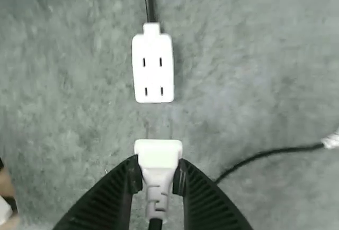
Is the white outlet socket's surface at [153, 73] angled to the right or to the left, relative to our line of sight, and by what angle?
4 degrees left
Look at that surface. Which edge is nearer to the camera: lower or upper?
upper
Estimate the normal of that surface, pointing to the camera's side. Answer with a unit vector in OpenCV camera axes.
[-0.01, 0.33, -0.94]
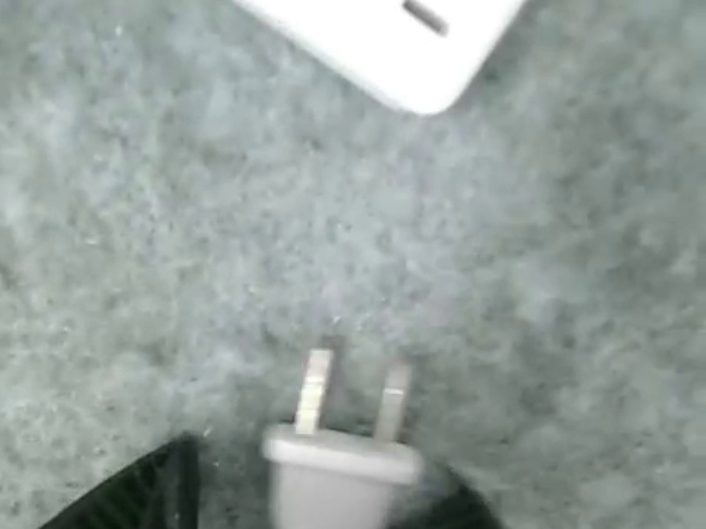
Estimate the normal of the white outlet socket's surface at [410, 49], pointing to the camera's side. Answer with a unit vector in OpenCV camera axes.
[0.16, 0.35, -0.92]
